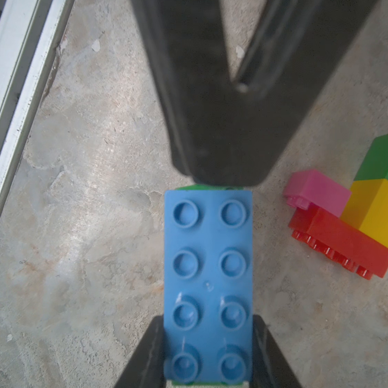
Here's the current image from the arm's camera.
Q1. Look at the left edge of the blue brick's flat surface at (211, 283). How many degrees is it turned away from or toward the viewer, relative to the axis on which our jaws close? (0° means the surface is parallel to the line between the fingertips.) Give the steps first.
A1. Normal (right, down, forward): x=-0.12, y=-0.08, z=-0.99
Line between the fingertips: x=1.00, y=0.01, z=-0.06
Result: away by 4°

